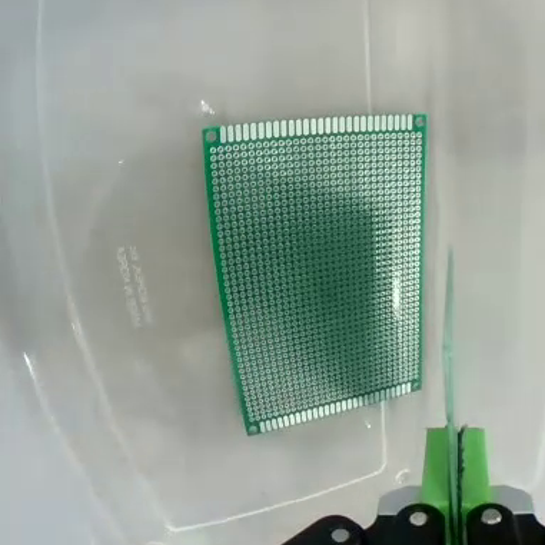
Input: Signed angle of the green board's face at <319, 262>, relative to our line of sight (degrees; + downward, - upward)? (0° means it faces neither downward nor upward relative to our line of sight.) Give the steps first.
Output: Normal (right, down, forward): (0.19, 0.34, -0.92)
Result: 19
